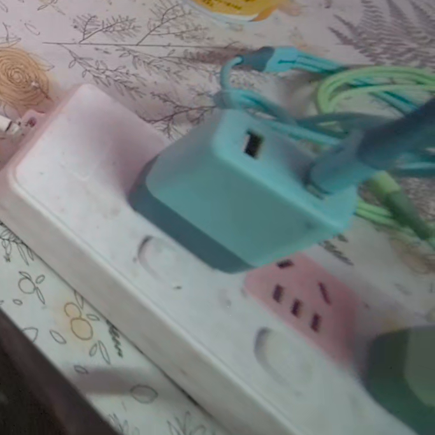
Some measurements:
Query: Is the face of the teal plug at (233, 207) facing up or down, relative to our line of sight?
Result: down
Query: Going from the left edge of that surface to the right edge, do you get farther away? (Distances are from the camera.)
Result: no
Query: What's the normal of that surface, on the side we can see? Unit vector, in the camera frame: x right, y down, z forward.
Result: x=-0.23, y=0.67, z=-0.71
